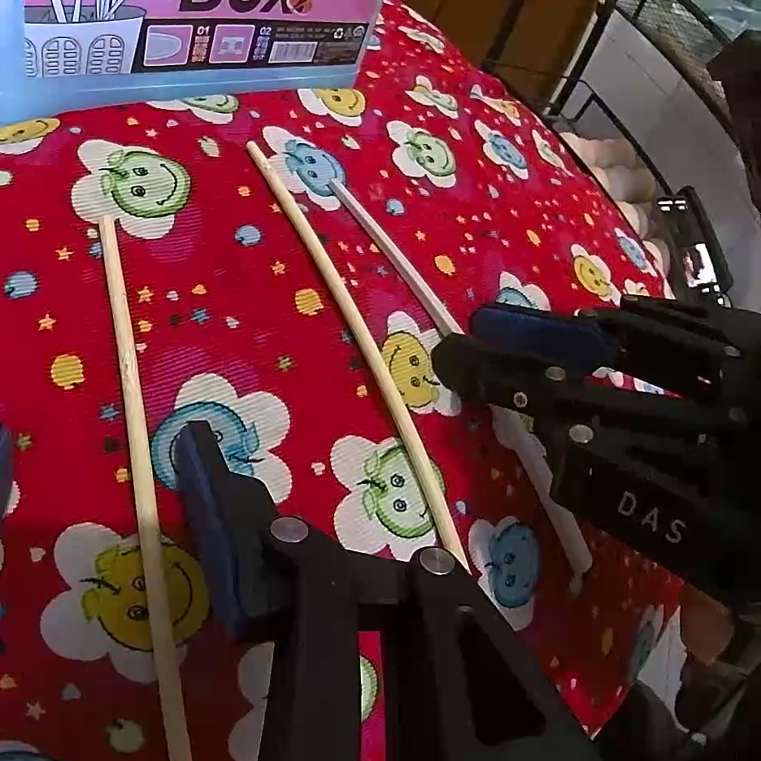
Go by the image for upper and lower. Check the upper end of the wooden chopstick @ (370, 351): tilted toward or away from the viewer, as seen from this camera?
away
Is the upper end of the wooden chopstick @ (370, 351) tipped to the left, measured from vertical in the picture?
yes
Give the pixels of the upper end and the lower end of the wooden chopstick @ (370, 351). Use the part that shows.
(247, 142) and (460, 574)
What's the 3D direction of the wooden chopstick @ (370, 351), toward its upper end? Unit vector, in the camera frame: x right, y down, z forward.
x=-0.45, y=-0.88, z=0.17
